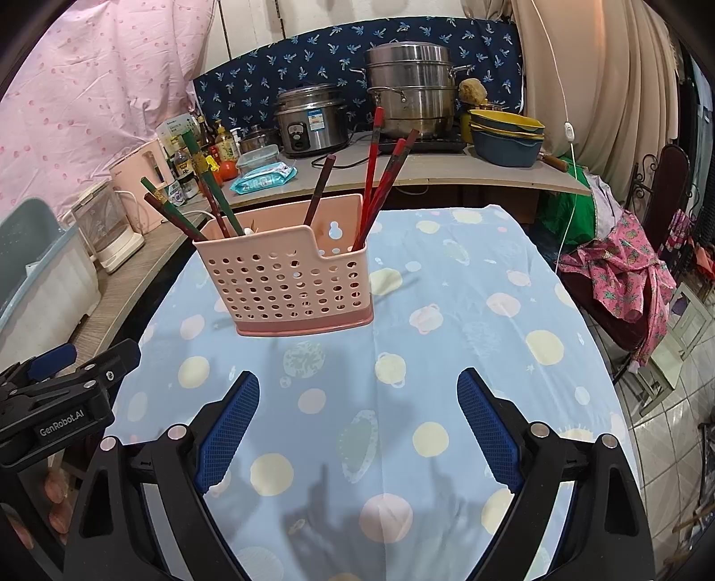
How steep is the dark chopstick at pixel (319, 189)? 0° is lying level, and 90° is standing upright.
61°
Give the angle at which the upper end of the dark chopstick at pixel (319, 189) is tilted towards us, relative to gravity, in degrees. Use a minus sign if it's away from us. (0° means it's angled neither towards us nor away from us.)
14
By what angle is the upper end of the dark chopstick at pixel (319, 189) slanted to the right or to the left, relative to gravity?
27° right
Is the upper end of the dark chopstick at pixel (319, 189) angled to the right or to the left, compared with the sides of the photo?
right
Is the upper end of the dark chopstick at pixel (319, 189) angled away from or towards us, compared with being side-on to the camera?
towards
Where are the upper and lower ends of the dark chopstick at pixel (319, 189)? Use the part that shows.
(332, 154) and (306, 225)
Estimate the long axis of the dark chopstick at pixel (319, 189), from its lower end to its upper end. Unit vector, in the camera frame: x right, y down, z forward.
x=0.37, y=-0.58, z=-0.73
